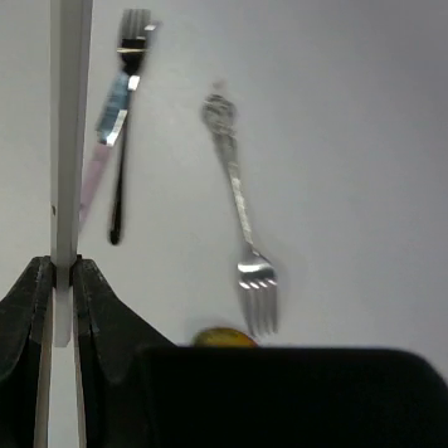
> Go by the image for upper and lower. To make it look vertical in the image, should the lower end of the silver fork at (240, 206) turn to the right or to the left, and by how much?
turn it left by 13°
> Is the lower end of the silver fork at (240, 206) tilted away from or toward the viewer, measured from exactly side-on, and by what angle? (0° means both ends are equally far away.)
toward by 3°
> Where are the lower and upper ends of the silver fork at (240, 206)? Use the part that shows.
(269, 332) and (211, 85)
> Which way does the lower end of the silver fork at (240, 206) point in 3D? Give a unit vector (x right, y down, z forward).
[0.21, 0.98, -0.02]
